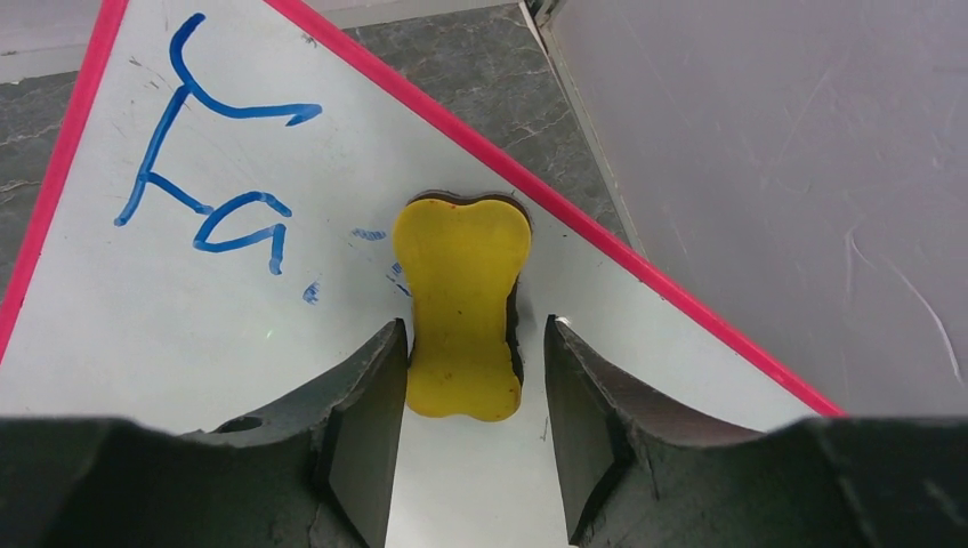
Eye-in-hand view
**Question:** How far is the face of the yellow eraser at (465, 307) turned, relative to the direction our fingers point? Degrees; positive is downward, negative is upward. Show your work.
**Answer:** Normal (right, down, forward): x=-0.02, y=0.23, z=-0.97
Fingers: x=0.00, y=-0.77, z=0.63
Result: -37

